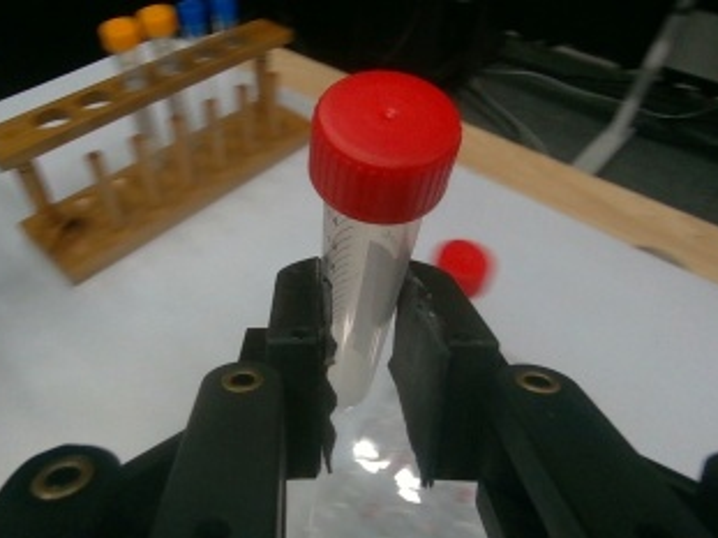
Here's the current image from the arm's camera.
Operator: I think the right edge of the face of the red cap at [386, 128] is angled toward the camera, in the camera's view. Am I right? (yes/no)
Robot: no
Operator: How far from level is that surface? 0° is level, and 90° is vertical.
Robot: 12°
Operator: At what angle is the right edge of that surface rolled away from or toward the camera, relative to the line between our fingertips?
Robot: 1° away
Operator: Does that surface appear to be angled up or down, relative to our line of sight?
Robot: up
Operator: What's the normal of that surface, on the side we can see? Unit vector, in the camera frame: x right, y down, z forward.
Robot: x=0.10, y=-0.51, z=-0.85
